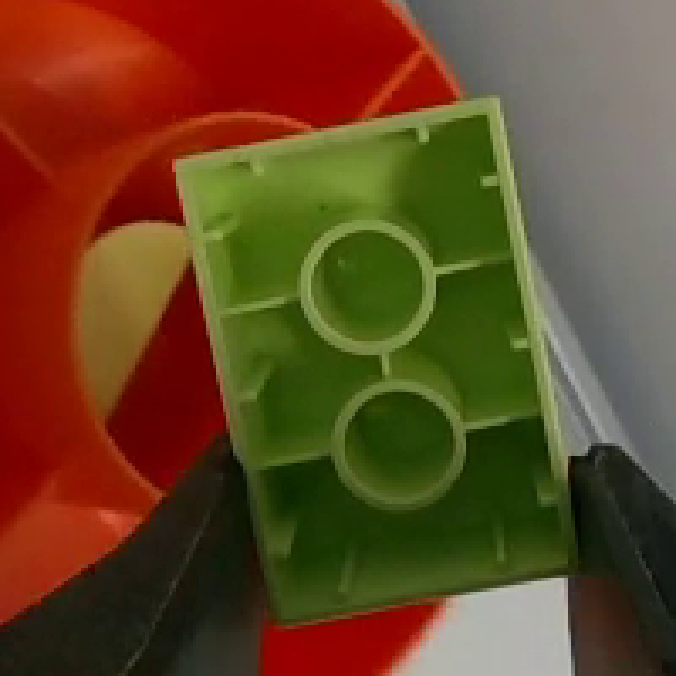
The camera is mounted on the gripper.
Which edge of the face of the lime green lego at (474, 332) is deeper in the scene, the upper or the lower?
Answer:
The lower edge.
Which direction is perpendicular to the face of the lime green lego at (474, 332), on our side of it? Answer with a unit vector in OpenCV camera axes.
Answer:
x=-0.09, y=0.17, z=-0.98
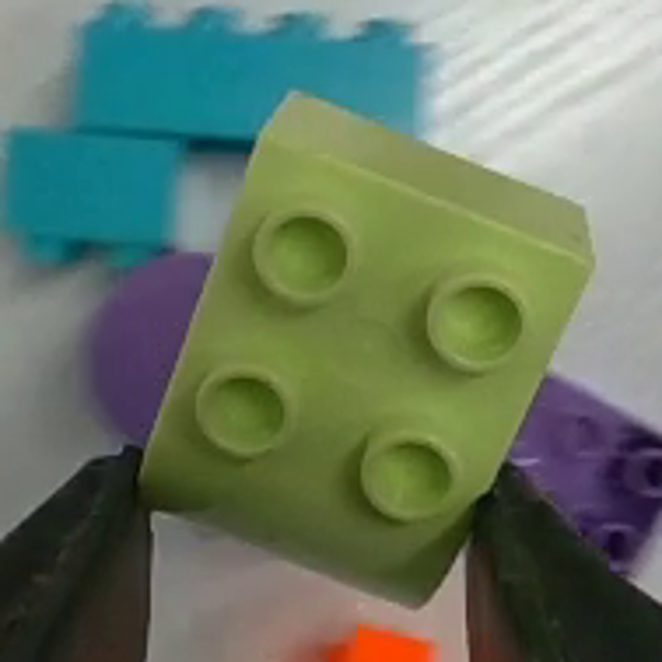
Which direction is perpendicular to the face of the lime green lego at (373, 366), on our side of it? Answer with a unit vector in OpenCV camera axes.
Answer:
x=-0.08, y=0.34, z=-0.94
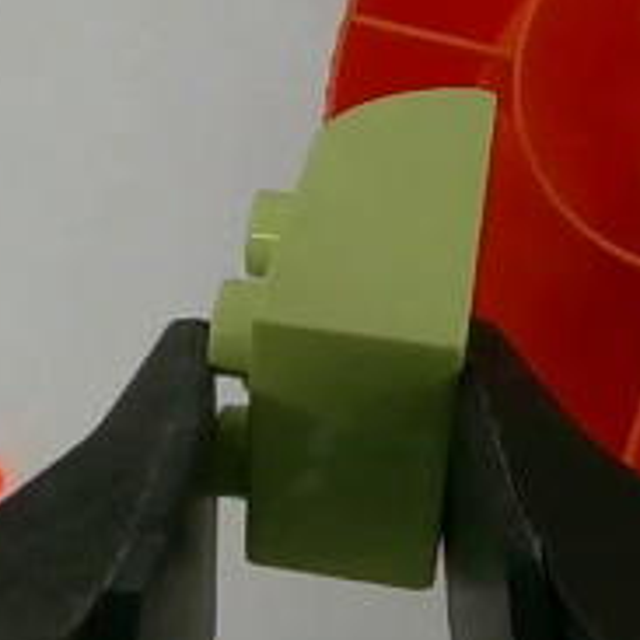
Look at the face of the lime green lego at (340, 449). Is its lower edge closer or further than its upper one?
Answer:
Further.
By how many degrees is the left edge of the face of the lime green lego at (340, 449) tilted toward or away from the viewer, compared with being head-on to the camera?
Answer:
Away from the viewer by 9 degrees.
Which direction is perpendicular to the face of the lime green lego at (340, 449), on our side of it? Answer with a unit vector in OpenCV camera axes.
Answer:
x=-0.14, y=0.54, z=-0.83
